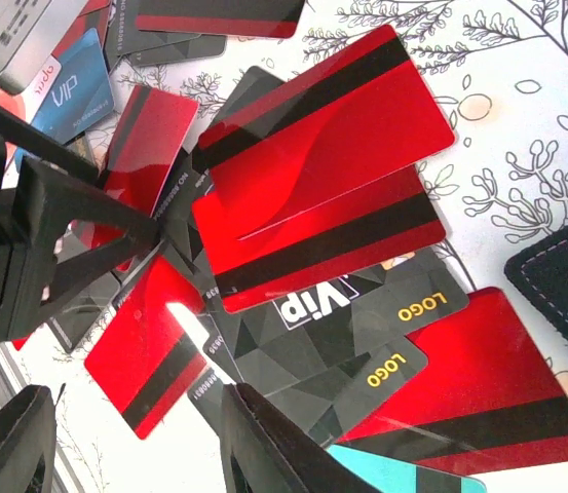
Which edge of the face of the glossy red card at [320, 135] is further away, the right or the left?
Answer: Left
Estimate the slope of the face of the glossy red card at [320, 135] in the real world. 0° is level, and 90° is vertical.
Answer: 1°
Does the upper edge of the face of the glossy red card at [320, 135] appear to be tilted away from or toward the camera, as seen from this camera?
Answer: Away
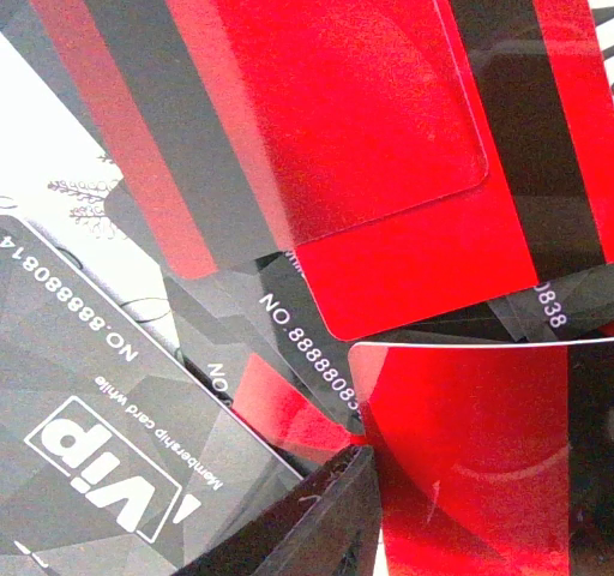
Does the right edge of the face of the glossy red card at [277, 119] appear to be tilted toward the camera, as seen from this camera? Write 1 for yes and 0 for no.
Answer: 1
